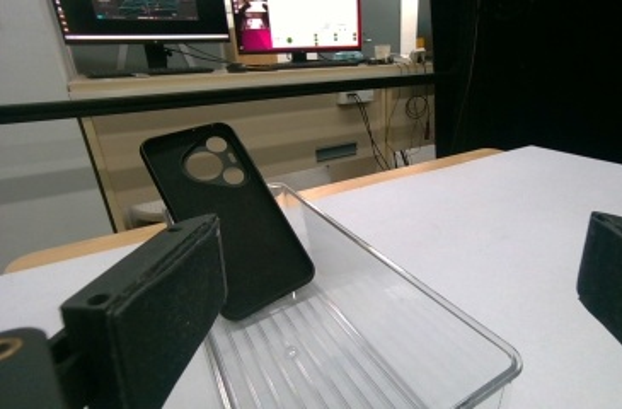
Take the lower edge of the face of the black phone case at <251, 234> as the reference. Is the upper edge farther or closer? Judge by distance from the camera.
farther
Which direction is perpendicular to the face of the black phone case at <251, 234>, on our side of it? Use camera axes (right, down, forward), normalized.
(0.22, -0.48, -0.85)
